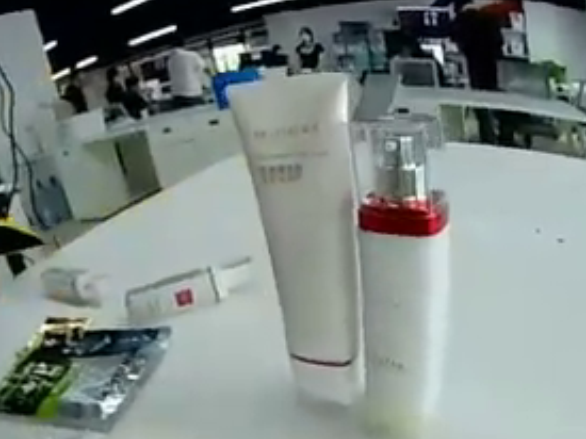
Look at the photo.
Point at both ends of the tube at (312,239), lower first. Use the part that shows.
(326,405) and (287,76)

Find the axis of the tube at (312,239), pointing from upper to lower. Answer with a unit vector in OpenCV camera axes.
(0.12, 0.96, 0.26)

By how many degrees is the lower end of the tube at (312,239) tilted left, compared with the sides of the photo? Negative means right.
-7

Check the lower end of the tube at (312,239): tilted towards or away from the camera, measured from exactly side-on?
away from the camera

